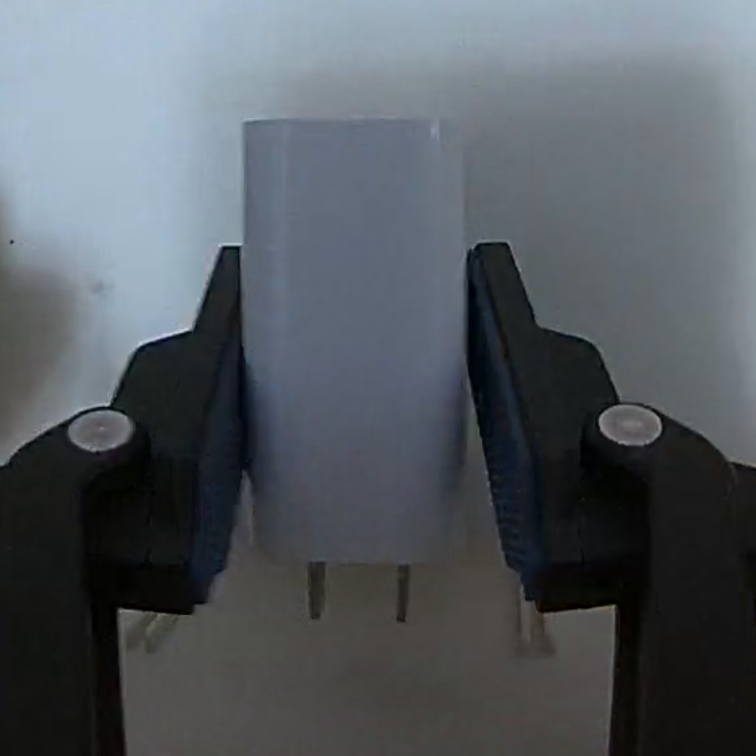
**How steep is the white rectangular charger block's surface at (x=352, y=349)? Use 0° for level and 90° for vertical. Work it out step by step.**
Normal (right, down, forward): [0.01, 0.26, -0.96]
Up: [-0.12, 0.23, -0.97]
Result: 8°

